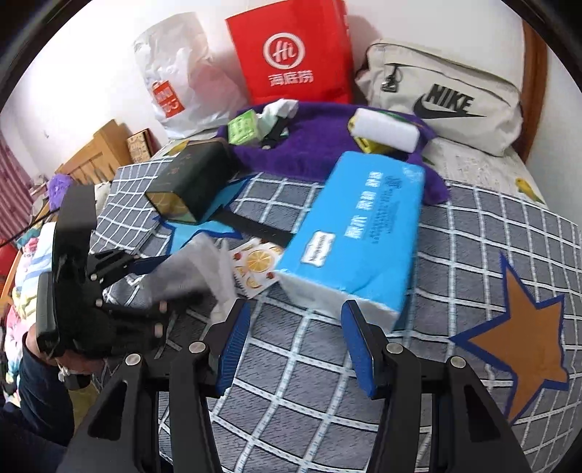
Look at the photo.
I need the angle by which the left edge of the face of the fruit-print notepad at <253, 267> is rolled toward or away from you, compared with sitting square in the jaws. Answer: 11° away from me
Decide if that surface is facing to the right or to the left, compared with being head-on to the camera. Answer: to the left
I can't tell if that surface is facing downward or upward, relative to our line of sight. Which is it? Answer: upward
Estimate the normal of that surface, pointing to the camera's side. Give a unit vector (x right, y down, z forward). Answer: [-0.20, -0.64, -0.74]
